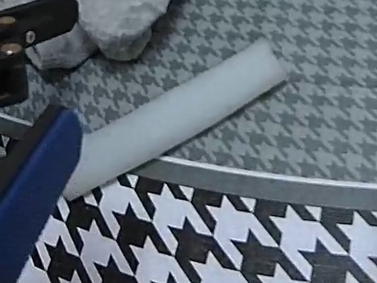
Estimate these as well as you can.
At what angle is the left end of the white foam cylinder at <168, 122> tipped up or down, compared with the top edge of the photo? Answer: down by 30°
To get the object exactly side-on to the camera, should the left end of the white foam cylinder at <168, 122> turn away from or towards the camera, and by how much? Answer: turn it towards the camera by 1°
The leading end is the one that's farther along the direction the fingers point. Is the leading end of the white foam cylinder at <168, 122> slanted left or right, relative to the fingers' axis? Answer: right
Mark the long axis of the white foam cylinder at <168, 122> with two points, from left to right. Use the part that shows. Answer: <57, 184> and <278, 56>
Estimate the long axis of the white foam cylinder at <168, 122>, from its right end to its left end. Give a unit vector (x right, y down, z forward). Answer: [-0.85, 0.52, -0.01]
